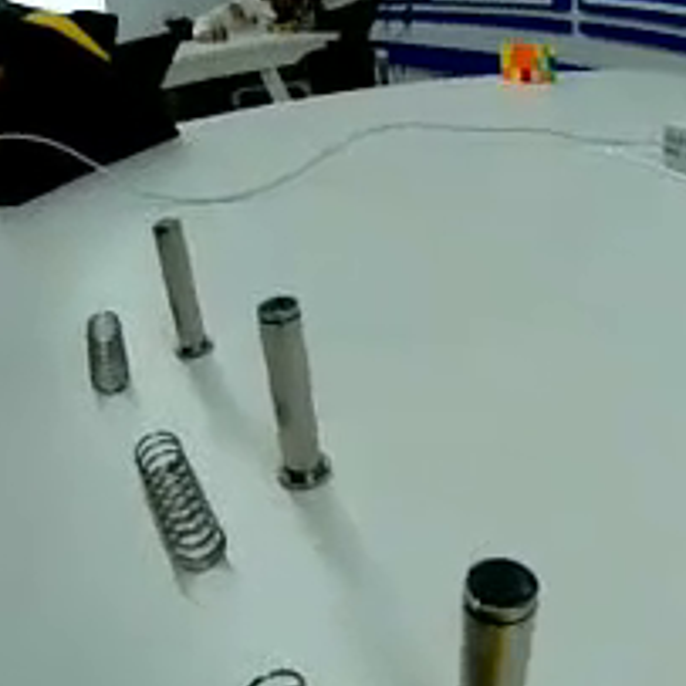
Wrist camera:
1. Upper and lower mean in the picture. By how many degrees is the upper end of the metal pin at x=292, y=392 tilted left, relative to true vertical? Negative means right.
0
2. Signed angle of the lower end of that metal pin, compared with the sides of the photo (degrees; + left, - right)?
-9
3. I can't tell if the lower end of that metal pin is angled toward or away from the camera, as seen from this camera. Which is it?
Away from the camera
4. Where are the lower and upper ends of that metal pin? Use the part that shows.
x=307, y=488 and x=277, y=297
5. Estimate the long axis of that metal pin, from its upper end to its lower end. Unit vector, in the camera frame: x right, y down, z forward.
[0.09, 0.86, 0.50]
